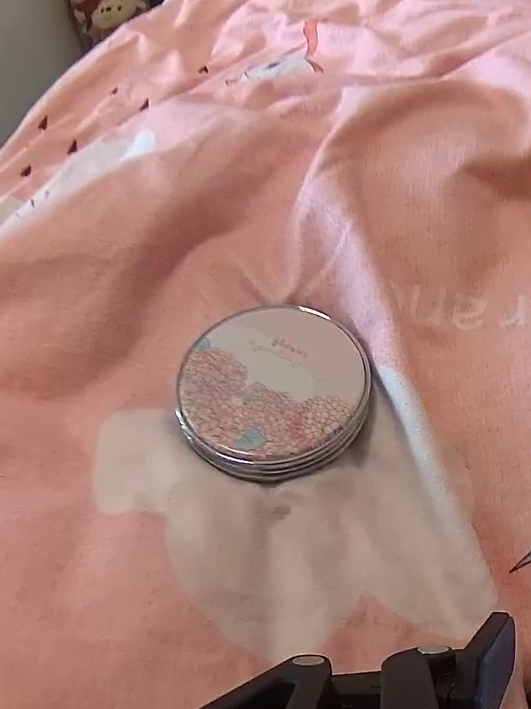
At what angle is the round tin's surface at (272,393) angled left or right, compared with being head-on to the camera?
Left by 4°.
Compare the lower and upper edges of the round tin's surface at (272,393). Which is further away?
The upper edge.
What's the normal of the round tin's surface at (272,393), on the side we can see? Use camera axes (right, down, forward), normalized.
x=-0.05, y=-0.66, z=-0.75
